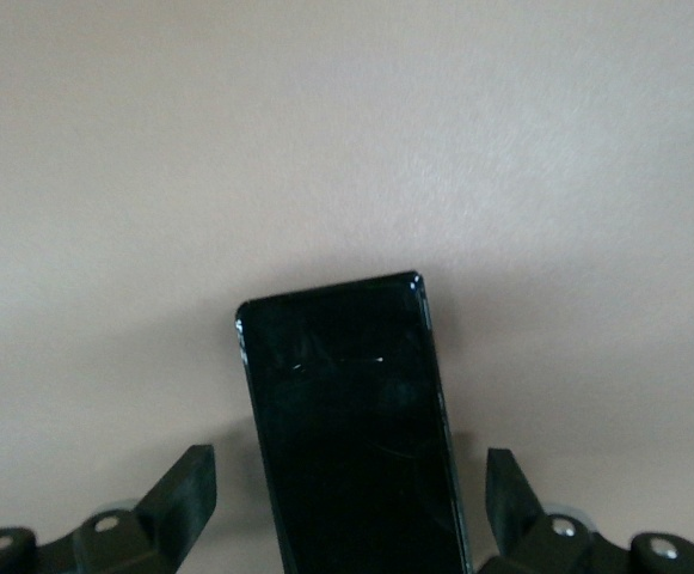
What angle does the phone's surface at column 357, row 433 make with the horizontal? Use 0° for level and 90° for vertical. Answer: 1 degree
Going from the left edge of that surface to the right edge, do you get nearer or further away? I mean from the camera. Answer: nearer
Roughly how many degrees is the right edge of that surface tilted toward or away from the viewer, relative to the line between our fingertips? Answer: toward the viewer by 6 degrees
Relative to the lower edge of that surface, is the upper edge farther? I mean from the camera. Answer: nope
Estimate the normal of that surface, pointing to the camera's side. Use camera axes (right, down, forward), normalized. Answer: [-0.18, 0.08, -0.98]
